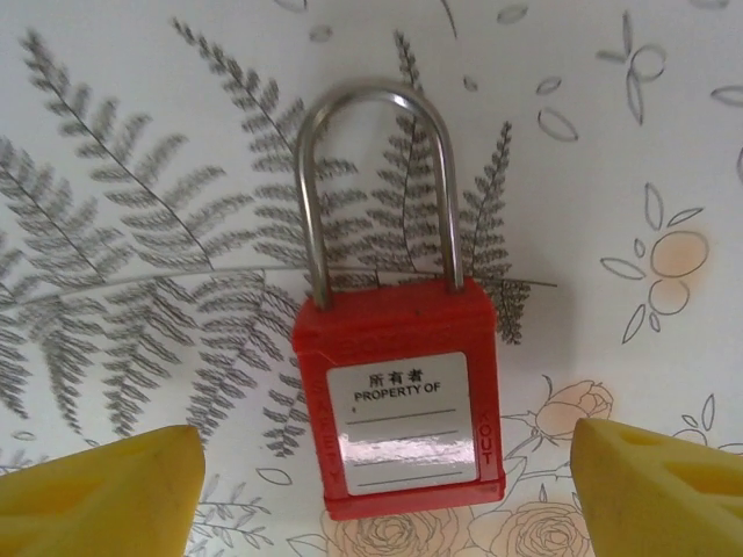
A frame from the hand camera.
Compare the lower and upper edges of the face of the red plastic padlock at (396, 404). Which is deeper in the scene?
lower
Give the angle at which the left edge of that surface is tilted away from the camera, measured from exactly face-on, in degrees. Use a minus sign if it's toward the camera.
-5
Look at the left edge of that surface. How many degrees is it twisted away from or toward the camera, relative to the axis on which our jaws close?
2 deg toward
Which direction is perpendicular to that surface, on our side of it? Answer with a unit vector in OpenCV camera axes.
(0.02, 0.28, -0.96)
